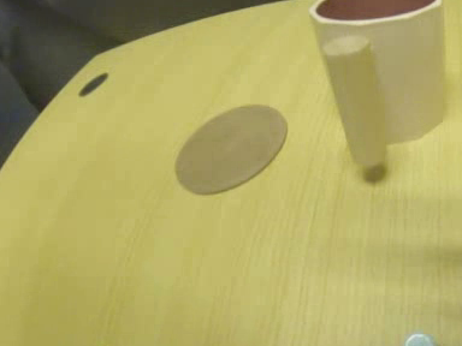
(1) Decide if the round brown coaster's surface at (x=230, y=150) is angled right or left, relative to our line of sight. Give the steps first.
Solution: Normal (right, down, forward): x=-0.42, y=-0.64, z=-0.64
Result: Left
